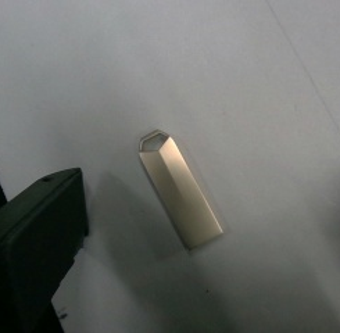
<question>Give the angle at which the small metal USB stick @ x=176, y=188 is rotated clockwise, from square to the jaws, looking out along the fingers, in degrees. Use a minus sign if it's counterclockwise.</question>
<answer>-29</answer>
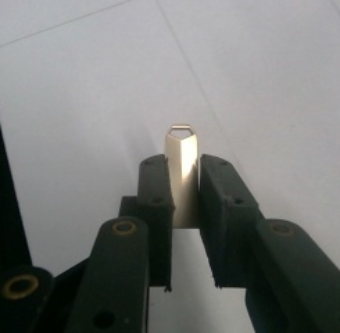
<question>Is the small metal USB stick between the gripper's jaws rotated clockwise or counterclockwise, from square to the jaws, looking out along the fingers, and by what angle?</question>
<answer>3° CCW</answer>
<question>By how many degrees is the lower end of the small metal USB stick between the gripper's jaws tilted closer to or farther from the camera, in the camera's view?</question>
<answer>6° farther</answer>
